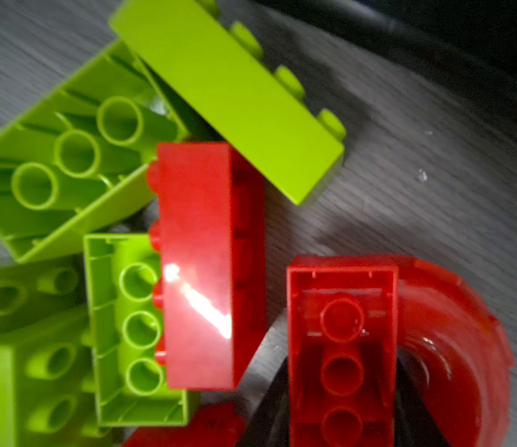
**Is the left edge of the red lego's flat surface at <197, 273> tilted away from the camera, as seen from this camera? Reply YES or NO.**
YES

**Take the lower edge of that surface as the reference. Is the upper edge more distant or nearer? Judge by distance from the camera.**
nearer

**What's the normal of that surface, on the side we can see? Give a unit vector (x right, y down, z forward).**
[-0.30, 0.07, -0.95]

